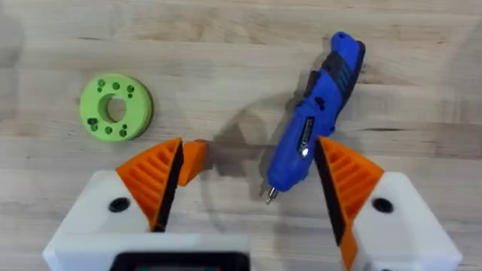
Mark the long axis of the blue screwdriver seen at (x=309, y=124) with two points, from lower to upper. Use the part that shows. (x=265, y=203) and (x=357, y=38)
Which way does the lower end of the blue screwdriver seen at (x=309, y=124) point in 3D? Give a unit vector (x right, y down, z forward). [-0.49, 0.87, 0.01]
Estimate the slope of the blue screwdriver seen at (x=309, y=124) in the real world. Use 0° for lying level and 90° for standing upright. 3 degrees.
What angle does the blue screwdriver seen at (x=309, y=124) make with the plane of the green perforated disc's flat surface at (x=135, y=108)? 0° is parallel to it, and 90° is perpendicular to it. 3 degrees.
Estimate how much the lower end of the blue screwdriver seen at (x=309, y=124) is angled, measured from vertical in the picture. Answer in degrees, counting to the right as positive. -29
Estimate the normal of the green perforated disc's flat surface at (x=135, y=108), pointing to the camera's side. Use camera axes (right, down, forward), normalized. [-0.04, 0.04, -1.00]
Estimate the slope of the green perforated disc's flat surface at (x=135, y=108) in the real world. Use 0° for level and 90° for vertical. 1 degree.
